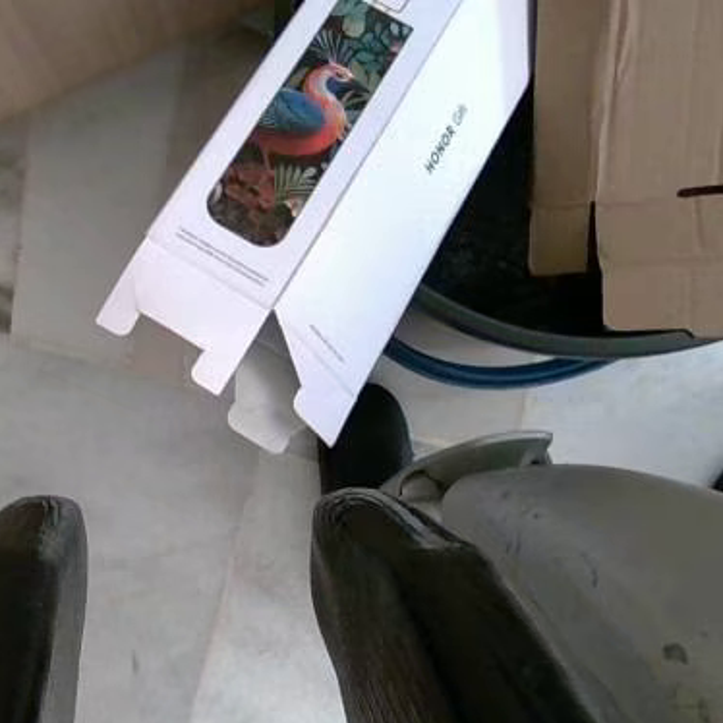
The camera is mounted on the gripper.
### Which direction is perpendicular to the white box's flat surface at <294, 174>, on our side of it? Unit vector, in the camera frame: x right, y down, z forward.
[0.31, -0.31, -0.90]

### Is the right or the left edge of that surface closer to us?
Left.

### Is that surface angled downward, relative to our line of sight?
No.

